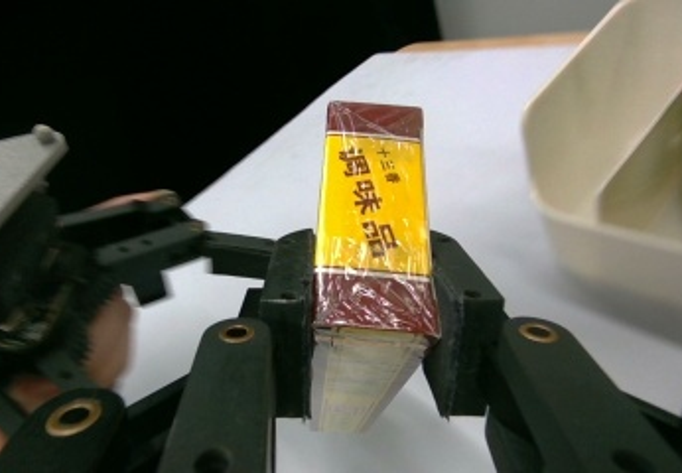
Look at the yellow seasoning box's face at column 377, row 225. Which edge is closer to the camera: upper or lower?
the lower edge
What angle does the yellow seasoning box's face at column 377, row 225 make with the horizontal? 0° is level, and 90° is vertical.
31°
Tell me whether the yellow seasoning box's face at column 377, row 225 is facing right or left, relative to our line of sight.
right
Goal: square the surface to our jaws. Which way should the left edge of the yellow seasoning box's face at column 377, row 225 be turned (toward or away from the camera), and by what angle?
turn it away from the camera by 2°
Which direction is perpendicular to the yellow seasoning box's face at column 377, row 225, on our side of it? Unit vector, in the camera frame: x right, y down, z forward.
x=0.08, y=-0.54, z=-0.84
